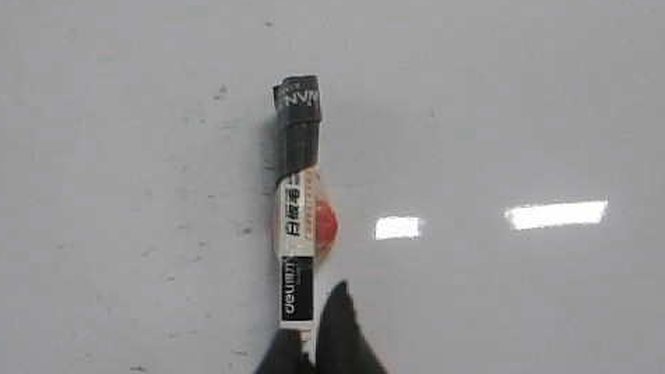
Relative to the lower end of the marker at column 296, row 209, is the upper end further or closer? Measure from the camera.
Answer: Further
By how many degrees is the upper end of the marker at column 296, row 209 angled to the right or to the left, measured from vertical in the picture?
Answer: 0°
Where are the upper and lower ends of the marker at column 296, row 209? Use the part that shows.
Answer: column 297, row 75 and column 295, row 342
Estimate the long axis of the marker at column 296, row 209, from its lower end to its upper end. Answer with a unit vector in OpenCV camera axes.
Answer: [0.00, -0.98, 0.19]
